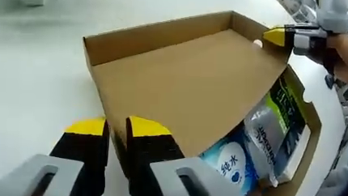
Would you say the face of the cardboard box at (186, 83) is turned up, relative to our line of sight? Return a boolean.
True

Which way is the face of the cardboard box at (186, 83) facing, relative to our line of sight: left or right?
Right

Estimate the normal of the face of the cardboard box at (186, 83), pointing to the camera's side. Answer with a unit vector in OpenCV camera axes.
[0.18, -0.64, -0.75]

